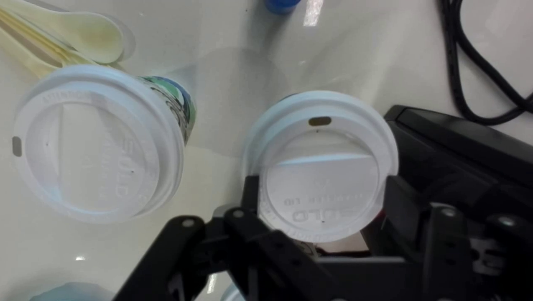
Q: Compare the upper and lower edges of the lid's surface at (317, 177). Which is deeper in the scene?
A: the lower edge
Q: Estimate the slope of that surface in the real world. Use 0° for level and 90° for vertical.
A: 2 degrees
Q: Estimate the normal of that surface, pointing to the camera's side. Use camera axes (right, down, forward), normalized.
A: x=-0.03, y=0.35, z=-0.94
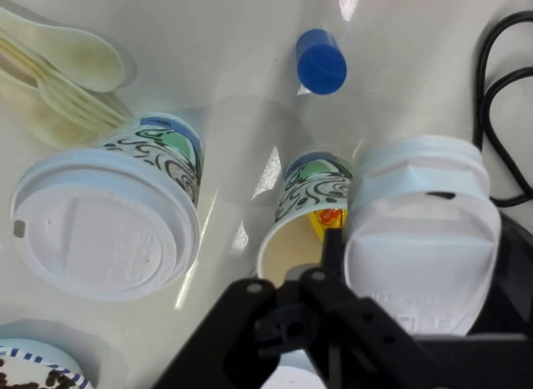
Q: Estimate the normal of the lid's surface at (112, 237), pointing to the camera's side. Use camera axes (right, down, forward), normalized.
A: x=-0.06, y=0.49, z=-0.87
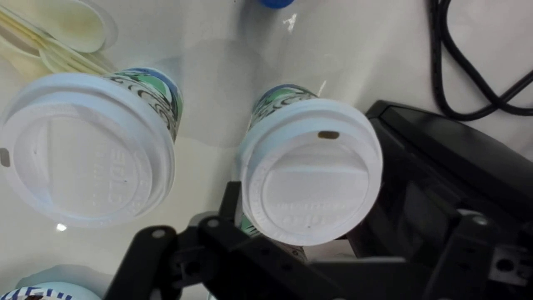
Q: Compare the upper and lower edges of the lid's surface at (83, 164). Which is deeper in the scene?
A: the lower edge
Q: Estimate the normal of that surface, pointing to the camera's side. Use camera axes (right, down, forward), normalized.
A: x=0.03, y=0.43, z=-0.90
